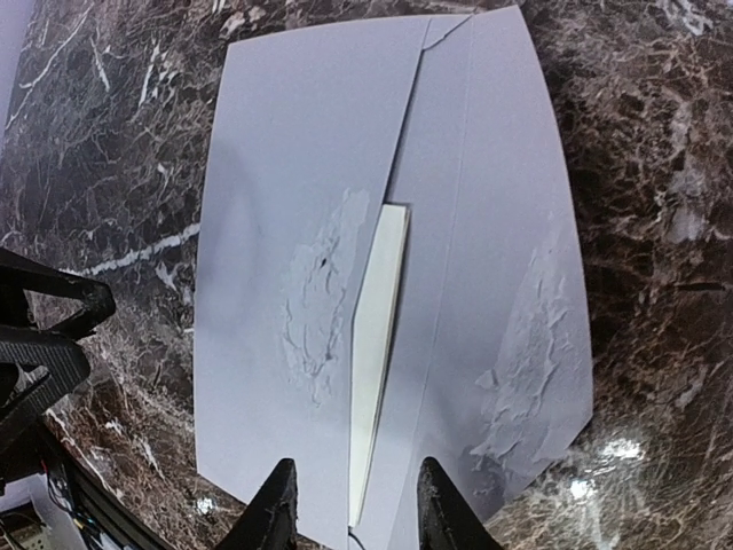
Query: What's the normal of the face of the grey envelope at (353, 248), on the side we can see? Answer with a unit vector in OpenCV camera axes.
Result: x=-0.43, y=0.06, z=-0.90
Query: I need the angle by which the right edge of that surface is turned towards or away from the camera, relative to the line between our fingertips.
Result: 26° towards the camera.
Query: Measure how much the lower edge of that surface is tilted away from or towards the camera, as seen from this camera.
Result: 0°.
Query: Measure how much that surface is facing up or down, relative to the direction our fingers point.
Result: 22° up.
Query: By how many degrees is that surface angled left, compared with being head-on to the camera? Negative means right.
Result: 27
